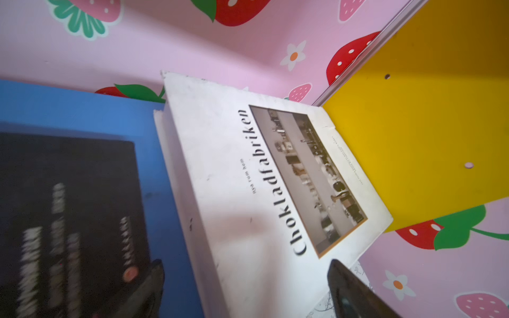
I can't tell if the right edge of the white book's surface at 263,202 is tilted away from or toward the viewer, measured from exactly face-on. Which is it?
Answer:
Away.
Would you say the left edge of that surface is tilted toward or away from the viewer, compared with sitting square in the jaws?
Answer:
Toward.
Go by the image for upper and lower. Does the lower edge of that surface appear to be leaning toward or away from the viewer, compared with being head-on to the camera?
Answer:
Toward.
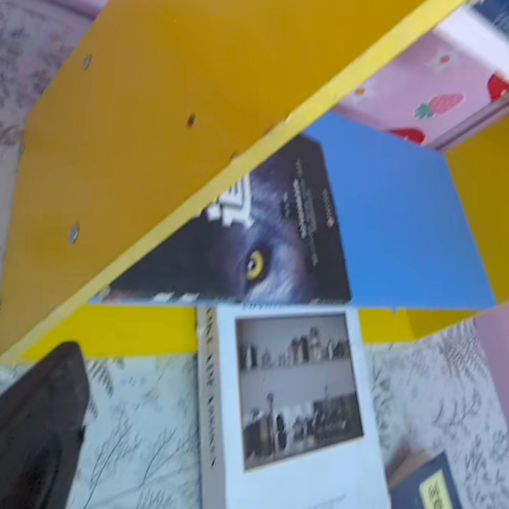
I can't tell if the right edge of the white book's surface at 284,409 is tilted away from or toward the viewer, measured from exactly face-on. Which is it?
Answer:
Away.
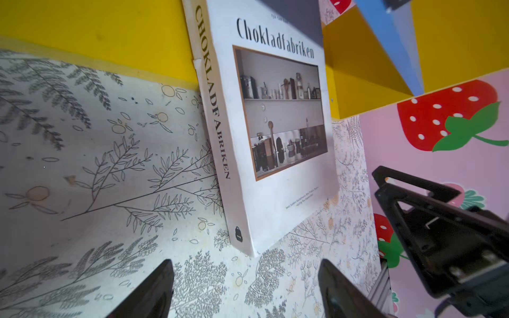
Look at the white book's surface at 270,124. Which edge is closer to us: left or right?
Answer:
Left.
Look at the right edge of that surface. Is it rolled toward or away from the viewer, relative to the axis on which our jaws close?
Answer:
Away.
